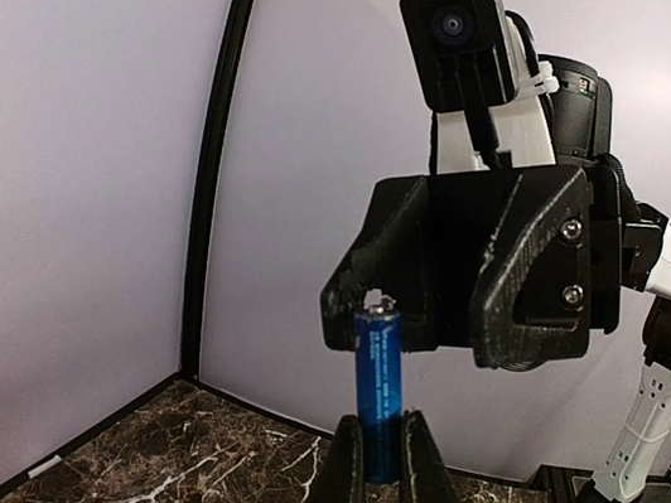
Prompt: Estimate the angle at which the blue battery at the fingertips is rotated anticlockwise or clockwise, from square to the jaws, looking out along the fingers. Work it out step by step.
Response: Ends: upper x=376, y=298; lower x=381, y=483
Axis, lower to upper (right, down, forward): [-0.02, -1.00, 0.02]
Fingers: [0.08, -0.51, 0.86]
Result: Anticlockwise by 1 degree.

